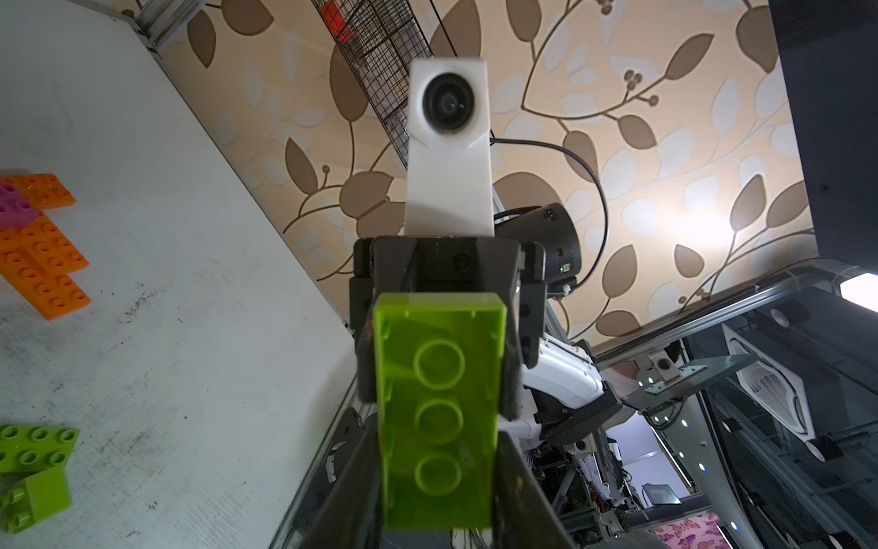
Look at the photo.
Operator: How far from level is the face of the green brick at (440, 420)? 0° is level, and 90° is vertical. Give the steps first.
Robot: Normal (right, down, forward): x=0.00, y=0.14, z=-0.99
Up: x=0.85, y=-0.45, z=-0.26
Result: 79°
